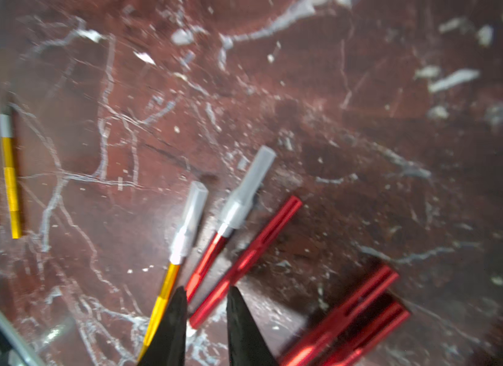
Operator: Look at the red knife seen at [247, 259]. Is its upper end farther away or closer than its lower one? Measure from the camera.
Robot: Closer
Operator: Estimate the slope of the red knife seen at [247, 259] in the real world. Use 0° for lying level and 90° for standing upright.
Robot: 1 degree
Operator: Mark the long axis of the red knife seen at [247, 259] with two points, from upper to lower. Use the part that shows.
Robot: [298, 198] and [190, 326]
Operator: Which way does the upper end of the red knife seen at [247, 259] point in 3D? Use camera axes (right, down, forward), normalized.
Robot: (0.59, -0.77, -0.24)
